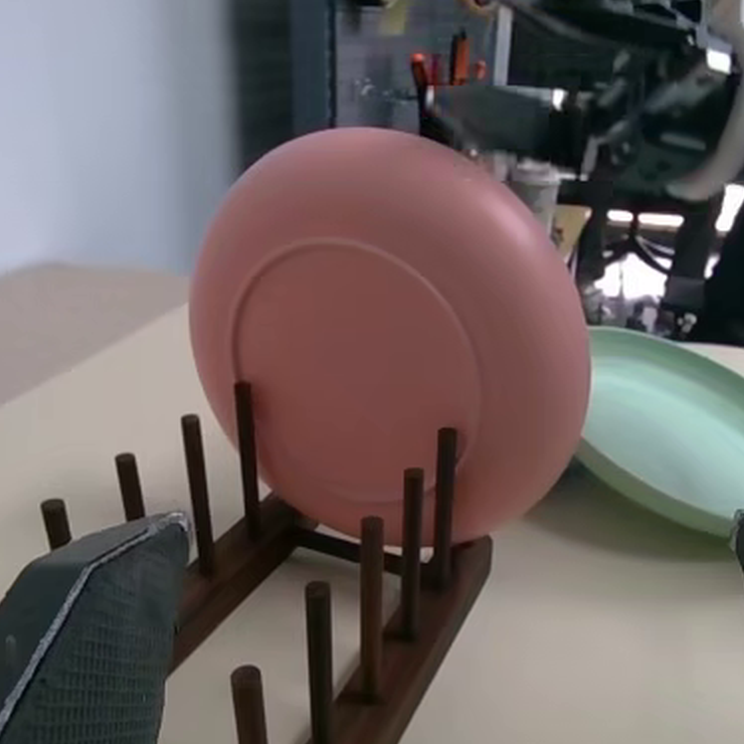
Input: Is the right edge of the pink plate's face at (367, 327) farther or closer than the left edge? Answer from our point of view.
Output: closer
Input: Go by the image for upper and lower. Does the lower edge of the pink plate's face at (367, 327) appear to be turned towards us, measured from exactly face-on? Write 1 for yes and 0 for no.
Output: 0
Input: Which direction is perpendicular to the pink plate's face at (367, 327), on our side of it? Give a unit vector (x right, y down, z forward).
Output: x=-0.44, y=0.36, z=-0.82
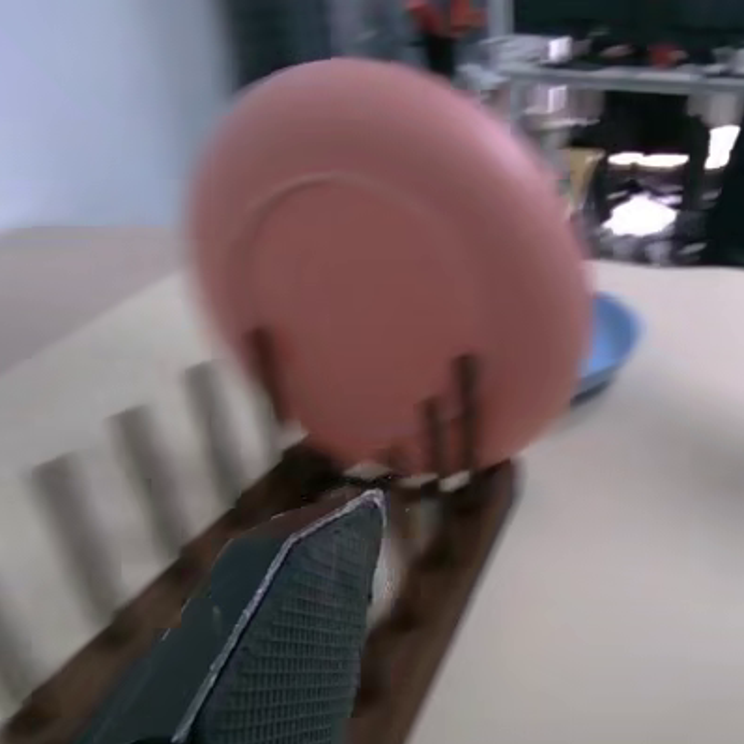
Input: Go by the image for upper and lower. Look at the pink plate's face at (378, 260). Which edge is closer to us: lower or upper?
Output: the upper edge
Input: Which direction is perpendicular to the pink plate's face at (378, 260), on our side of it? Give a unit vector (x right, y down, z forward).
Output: x=-0.45, y=0.45, z=-0.77
